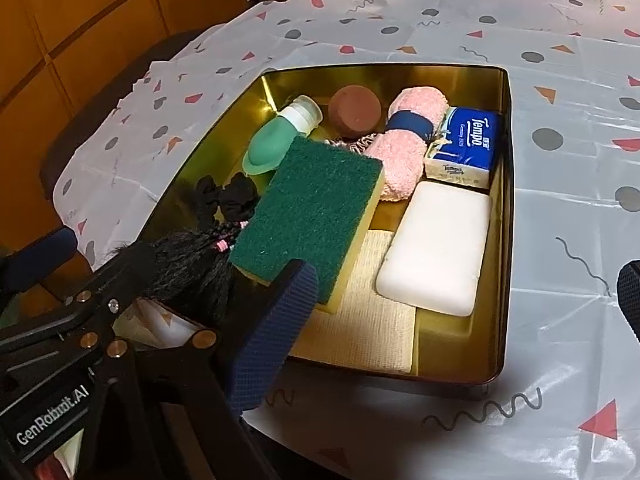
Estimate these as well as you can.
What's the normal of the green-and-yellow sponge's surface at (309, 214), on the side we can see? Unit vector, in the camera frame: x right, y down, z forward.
x=-0.19, y=-0.35, z=-0.92
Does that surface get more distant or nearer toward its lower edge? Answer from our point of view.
nearer
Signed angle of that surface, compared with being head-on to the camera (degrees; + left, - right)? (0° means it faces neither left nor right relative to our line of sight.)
13
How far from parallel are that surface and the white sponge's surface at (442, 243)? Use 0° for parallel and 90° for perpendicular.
18°
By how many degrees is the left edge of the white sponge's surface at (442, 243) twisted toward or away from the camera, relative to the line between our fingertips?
toward by 6°
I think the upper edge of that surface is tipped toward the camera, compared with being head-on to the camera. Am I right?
no
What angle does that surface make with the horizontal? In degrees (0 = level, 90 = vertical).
8°
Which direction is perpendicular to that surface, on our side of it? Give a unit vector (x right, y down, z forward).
x=-0.17, y=-0.63, z=-0.76
